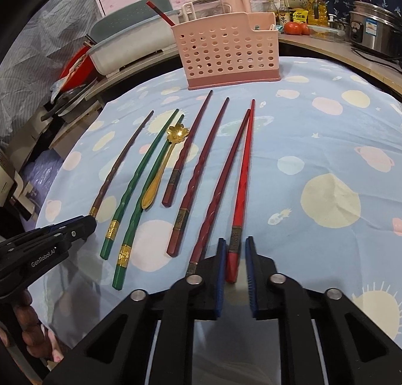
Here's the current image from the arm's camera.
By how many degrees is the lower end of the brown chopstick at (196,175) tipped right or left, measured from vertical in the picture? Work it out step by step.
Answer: Ends: lower (171,256); upper (228,97)
Result: 20 degrees left
